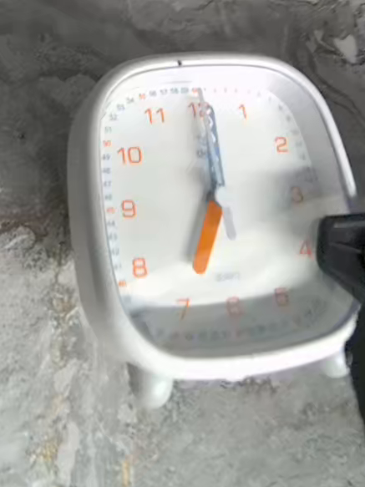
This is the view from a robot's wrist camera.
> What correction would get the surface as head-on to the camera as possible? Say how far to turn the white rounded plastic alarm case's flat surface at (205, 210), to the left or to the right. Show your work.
Normal (right, down, forward): [0.40, -0.06, -0.91]
Result: Turn it left by 26°
